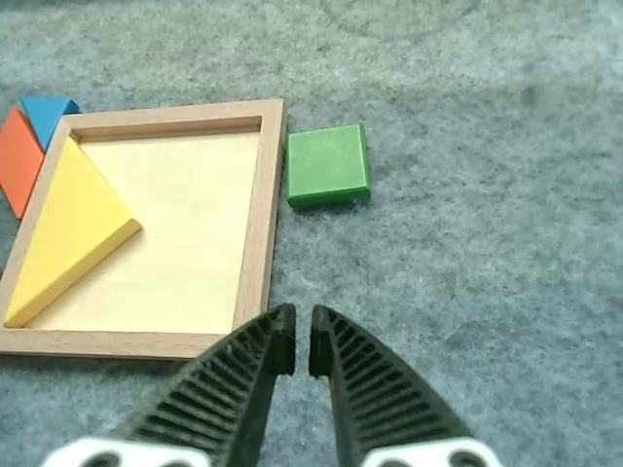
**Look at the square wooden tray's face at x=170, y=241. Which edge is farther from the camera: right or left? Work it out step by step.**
Normal (right, down, forward): [-0.19, -0.41, -0.89]
Result: The left edge

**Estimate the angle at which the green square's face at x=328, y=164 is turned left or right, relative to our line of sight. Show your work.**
Normal (right, down, forward): [-0.21, -0.41, -0.89]
Result: 12° left

